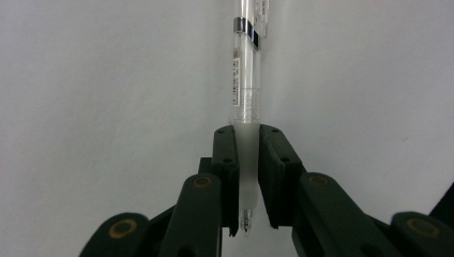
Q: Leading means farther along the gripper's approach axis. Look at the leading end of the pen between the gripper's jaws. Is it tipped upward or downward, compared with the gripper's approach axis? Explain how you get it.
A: Ends: upper (246, 0); lower (248, 236)
Axis, lower to upper (right, down, forward): x=-0.02, y=-1.00, z=-0.05
Fingers: x=0.00, y=-0.30, z=0.95
Result: up
